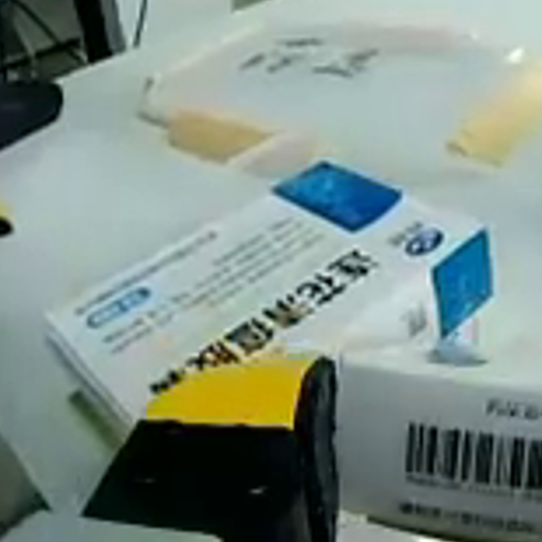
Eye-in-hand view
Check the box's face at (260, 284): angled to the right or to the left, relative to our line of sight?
to the left

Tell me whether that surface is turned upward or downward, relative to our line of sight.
upward

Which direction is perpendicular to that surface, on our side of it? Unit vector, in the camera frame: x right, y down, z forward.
x=-0.19, y=-0.77, z=-0.60

